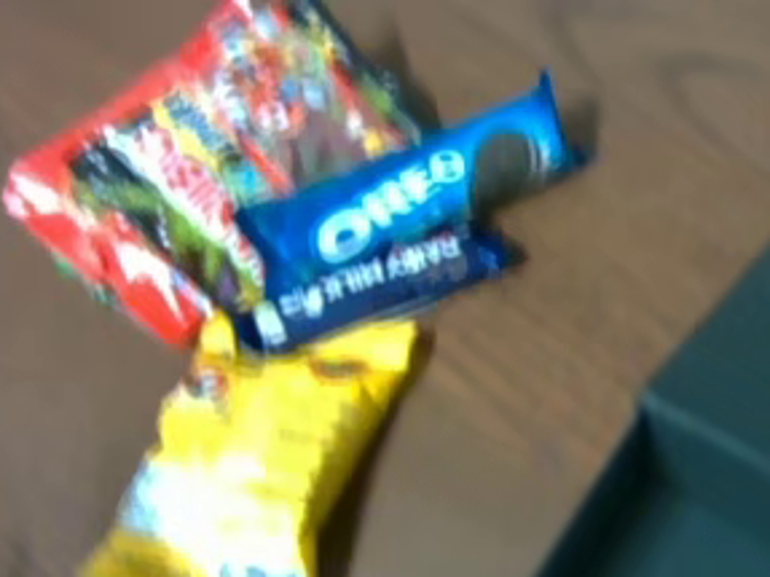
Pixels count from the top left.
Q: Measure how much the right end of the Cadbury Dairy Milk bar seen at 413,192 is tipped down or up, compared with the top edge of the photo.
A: Up by 23°
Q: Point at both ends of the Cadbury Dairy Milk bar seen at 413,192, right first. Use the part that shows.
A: 568,127 and 249,260
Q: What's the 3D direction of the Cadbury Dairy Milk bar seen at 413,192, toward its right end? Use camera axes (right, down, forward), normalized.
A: x=0.90, y=-0.43, z=0.03
